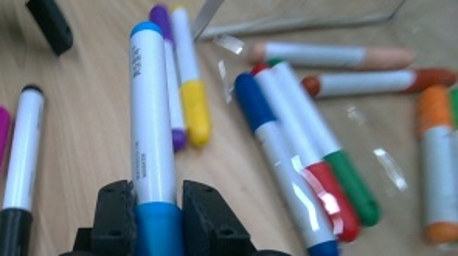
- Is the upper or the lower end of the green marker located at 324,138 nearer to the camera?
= Lower
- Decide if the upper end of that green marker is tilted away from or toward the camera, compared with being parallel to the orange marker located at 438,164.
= Toward
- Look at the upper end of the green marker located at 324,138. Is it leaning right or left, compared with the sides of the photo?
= Left
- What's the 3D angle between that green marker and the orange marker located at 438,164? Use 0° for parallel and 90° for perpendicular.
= 37°
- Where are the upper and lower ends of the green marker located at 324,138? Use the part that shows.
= 274,59 and 377,223
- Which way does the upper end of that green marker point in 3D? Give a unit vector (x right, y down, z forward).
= [-0.38, -0.79, 0.48]
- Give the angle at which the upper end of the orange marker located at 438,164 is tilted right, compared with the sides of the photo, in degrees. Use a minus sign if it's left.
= -4
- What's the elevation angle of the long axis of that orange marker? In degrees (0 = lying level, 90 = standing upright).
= 1°
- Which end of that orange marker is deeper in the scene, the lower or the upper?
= Upper
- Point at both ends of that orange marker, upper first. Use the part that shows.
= 432,86 and 444,243
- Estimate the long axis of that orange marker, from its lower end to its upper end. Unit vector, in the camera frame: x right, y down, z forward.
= [0.21, -0.70, 0.69]
